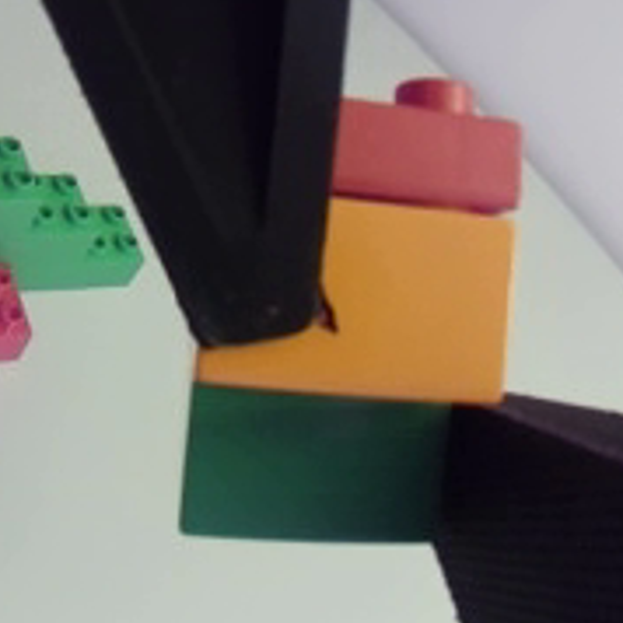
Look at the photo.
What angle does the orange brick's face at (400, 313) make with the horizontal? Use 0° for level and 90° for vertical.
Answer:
48 deg
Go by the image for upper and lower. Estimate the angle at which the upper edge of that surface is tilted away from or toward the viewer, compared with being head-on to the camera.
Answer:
5 deg toward the viewer
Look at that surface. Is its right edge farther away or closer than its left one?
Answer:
Farther away
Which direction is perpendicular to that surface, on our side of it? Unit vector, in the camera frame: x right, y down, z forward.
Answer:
x=0.21, y=0.08, z=-0.97
